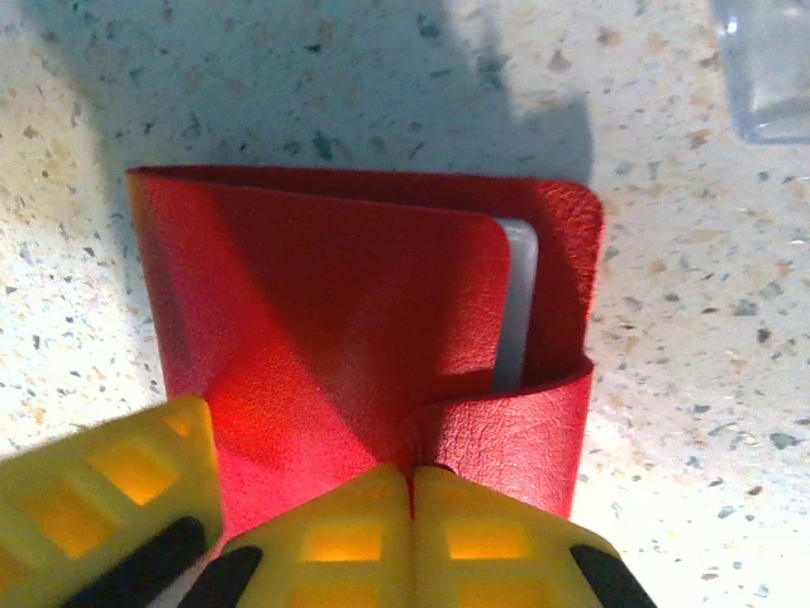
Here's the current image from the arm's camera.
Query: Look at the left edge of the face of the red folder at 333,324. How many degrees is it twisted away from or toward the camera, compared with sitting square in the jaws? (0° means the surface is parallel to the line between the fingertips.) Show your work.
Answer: Normal (right, down, forward): [-0.21, 0.34, -0.92]
Line between the fingertips: [1.00, -0.01, -0.01]
Result: away by 11 degrees
